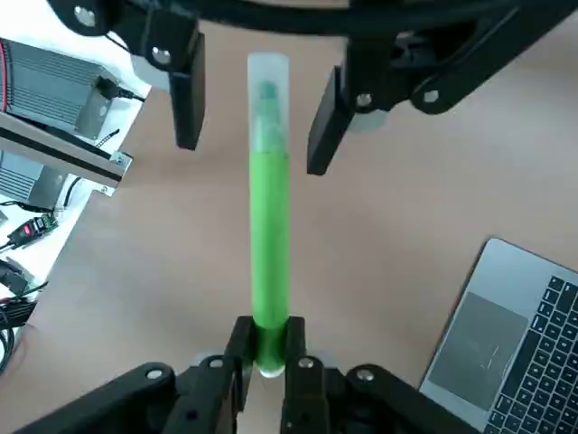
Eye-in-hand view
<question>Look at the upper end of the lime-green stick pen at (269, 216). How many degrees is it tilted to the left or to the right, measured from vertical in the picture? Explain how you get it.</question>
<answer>Ends: upper (268, 53); lower (270, 376)
Result: 0 degrees</answer>
